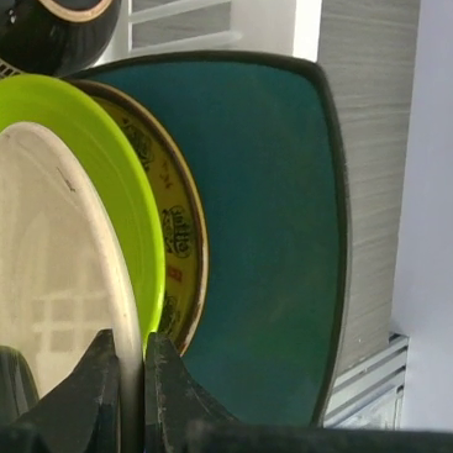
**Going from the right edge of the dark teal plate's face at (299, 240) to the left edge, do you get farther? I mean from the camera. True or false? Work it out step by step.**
Normal (right, down, forward): [-0.51, 0.09, -0.86]
Result: True.

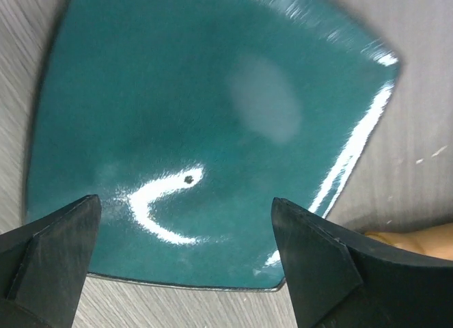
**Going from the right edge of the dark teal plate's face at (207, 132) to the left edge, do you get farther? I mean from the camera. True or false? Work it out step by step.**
Normal (right, down, forward): [0.33, 0.41, -0.85]
Result: False.

